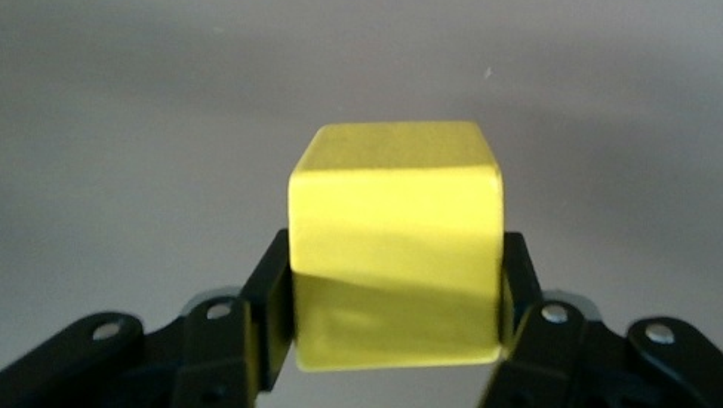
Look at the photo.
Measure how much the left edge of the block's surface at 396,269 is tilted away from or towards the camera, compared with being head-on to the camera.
0 degrees
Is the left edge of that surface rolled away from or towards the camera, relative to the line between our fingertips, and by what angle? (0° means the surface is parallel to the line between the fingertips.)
4 degrees towards the camera
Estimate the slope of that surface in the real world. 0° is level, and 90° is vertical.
12 degrees
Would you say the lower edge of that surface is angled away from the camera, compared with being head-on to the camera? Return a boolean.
true
